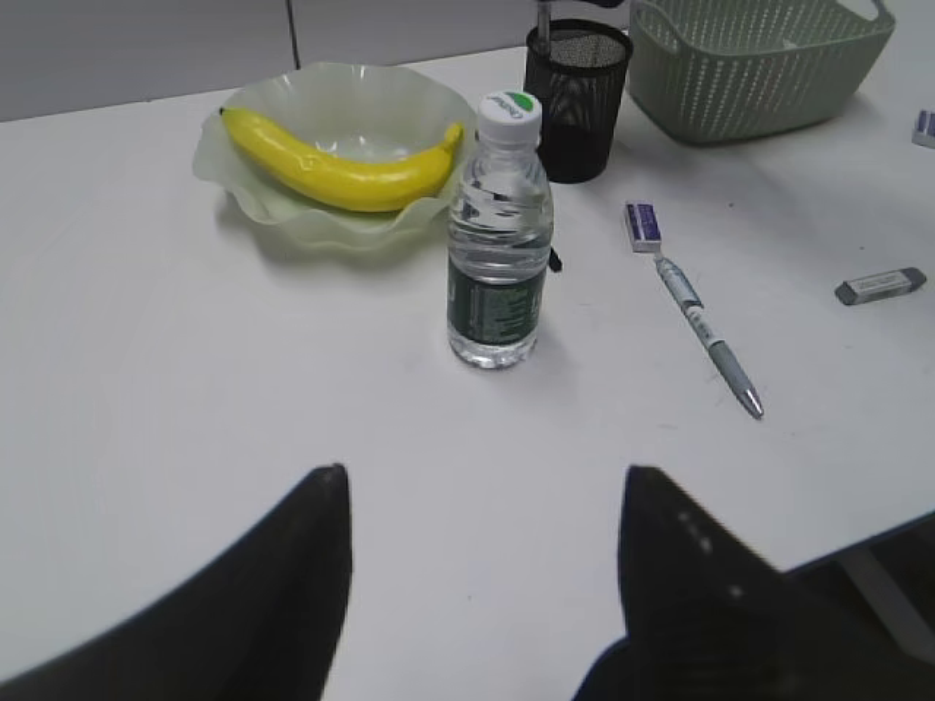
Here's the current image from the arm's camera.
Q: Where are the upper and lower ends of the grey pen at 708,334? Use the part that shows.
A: 657,254 and 761,418
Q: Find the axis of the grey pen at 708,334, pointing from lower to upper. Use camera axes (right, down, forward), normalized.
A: [-0.23, -0.74, 0.64]
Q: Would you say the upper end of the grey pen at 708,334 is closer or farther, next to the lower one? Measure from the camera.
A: farther
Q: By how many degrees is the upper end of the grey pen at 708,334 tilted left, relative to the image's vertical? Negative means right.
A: 32
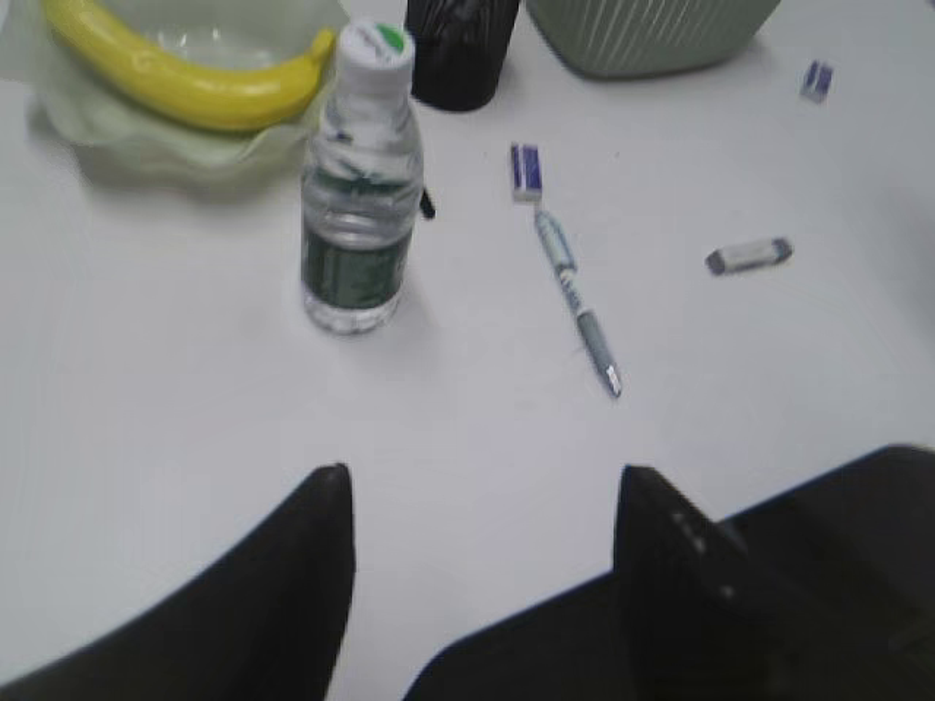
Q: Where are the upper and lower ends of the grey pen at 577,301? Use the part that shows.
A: 538,205 and 617,397
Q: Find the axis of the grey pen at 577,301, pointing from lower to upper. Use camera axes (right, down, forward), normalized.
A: [-0.26, -0.85, 0.46]
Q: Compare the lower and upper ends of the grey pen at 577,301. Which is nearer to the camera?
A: lower
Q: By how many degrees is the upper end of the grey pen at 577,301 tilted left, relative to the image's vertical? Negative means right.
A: 22
